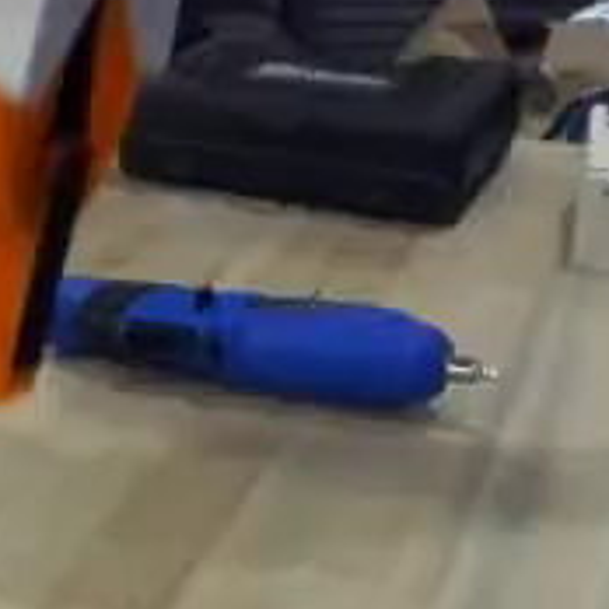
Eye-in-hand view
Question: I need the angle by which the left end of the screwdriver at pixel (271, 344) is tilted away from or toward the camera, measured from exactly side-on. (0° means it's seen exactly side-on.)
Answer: 16 degrees away

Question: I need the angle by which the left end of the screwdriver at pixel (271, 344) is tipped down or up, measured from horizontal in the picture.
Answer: 9 degrees up

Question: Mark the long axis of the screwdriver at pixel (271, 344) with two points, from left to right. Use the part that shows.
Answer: (53, 312) and (494, 378)

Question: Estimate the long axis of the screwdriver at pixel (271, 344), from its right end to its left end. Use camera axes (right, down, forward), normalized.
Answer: x=-0.96, y=-0.14, z=0.25

